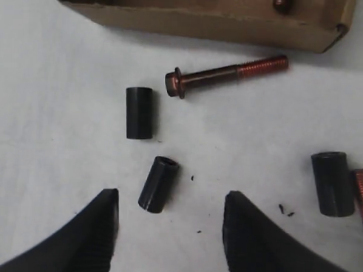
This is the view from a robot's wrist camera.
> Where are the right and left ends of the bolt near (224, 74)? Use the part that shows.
(288, 61) and (166, 86)
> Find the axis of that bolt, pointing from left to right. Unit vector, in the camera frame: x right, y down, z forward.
x=0.98, y=-0.16, z=-0.14
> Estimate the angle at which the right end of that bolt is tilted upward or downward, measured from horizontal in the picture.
Up by 11°
